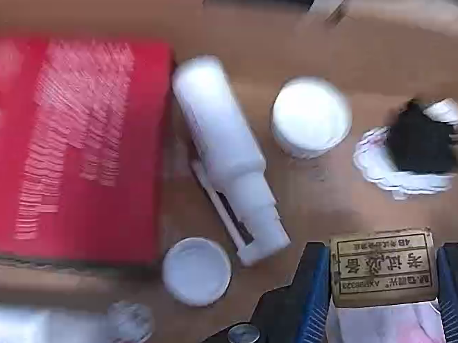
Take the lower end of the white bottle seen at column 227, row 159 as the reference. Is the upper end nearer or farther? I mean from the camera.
Farther
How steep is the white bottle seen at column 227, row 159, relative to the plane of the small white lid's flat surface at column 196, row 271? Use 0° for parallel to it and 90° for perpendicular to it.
10°
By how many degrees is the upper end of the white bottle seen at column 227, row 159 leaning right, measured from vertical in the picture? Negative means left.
-21
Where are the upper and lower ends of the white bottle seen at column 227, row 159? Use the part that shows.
column 192, row 59 and column 268, row 257
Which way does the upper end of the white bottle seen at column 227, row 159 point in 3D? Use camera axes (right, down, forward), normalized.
(-0.37, -0.92, 0.14)
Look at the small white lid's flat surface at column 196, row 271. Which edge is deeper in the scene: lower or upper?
The upper edge
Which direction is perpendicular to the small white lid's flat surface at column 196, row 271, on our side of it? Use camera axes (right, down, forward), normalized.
(0.11, -0.36, -0.92)
